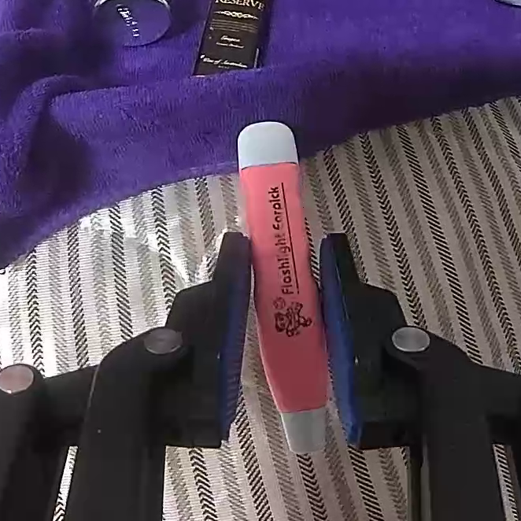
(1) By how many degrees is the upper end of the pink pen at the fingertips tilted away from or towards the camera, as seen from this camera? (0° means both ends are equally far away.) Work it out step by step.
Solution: Ends: upper (259, 123); lower (312, 452)
Axis, lower to upper (right, down, forward): [-0.14, -0.98, 0.13]
Result: 4 deg away
